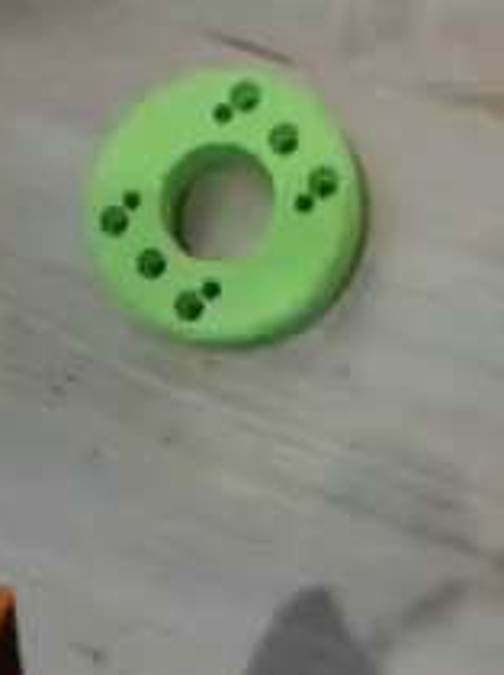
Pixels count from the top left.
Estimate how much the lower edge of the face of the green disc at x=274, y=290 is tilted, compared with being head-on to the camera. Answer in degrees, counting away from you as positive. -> -14
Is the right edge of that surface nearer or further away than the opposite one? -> nearer
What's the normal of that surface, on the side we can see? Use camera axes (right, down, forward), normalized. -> [-0.21, -0.21, -0.96]
